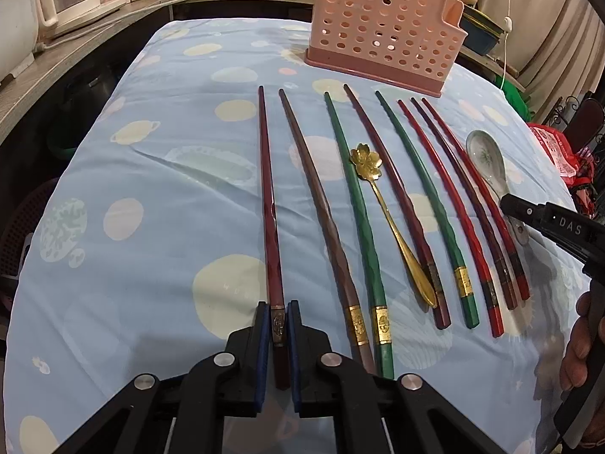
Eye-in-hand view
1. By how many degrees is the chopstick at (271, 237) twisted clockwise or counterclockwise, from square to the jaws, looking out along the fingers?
CCW by 6 degrees
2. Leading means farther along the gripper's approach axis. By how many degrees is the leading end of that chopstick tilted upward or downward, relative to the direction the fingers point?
up by 47 degrees
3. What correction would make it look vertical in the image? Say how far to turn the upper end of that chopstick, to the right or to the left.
turn it right by 4 degrees
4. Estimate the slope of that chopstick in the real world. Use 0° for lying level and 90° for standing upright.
0 degrees
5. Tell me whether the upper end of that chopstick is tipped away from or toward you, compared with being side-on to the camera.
away
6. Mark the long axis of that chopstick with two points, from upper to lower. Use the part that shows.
(260, 86) and (283, 389)
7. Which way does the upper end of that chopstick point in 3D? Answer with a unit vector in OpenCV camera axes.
(-0.12, -0.86, 0.50)
